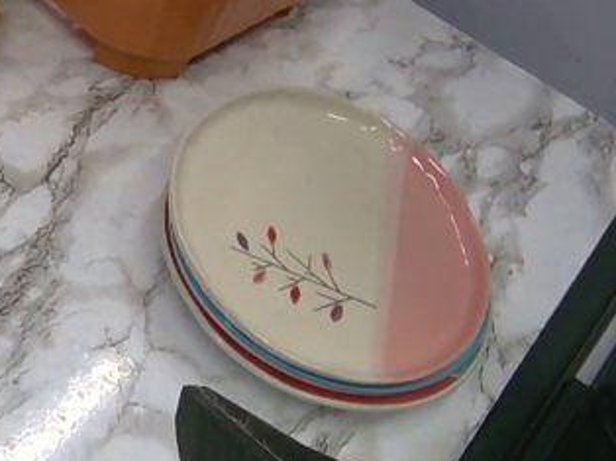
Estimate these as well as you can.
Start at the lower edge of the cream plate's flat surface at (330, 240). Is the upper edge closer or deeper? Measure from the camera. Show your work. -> Normal (right, down, forward): [0.47, -0.52, -0.71]
Result: deeper
